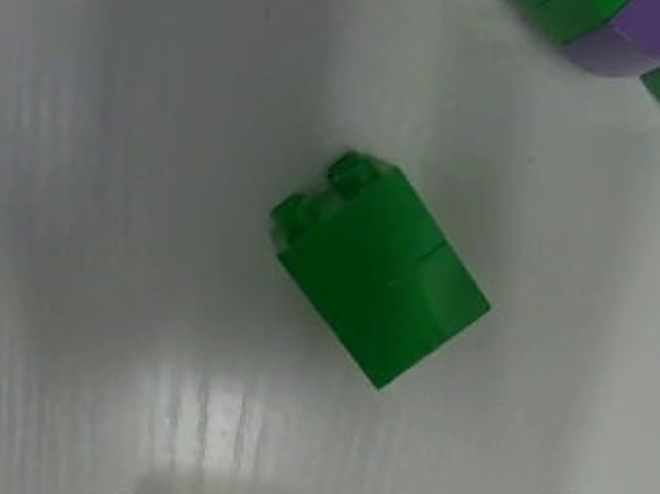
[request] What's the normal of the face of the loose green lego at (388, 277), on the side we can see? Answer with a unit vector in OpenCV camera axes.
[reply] (0.12, 0.13, -0.98)
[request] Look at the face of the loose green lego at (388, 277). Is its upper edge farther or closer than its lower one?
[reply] Closer.
